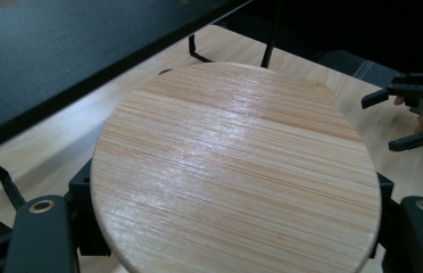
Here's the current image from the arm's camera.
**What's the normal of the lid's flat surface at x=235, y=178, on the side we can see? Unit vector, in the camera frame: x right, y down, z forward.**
x=0.06, y=-0.60, z=-0.80

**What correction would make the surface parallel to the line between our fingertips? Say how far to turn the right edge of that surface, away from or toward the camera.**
0 degrees

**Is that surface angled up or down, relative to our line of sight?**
up

